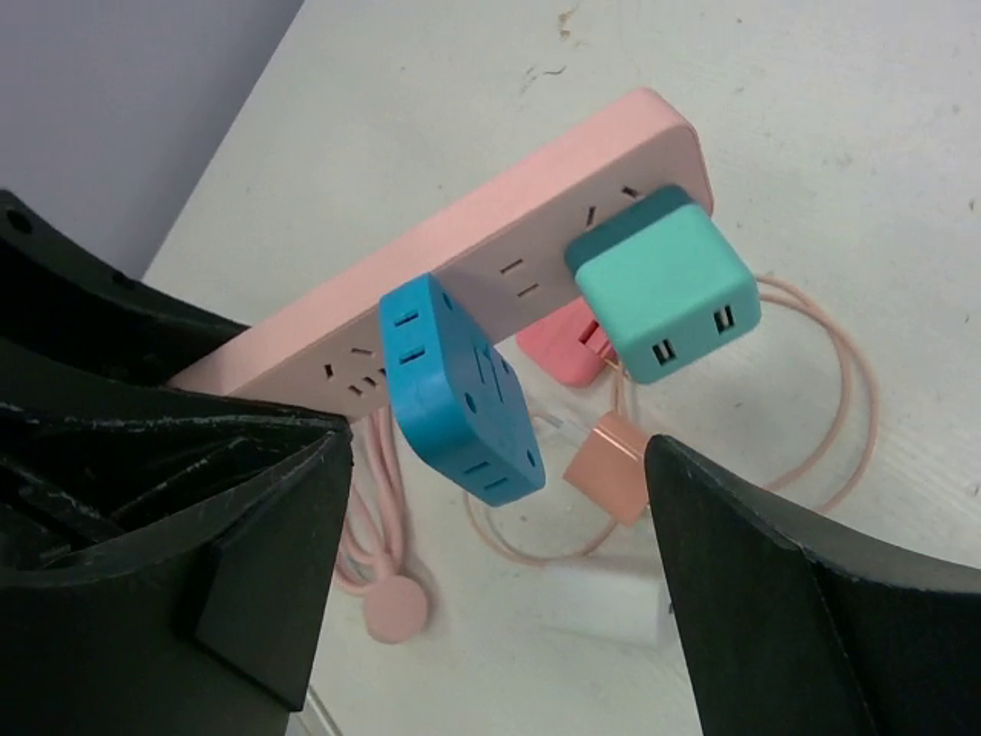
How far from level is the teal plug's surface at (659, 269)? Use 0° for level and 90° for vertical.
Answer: 14 degrees.
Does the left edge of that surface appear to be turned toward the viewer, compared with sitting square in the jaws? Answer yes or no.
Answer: No.
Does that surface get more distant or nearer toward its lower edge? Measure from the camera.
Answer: Nearer.
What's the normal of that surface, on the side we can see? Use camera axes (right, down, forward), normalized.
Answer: x=-0.45, y=-0.45, z=-0.77
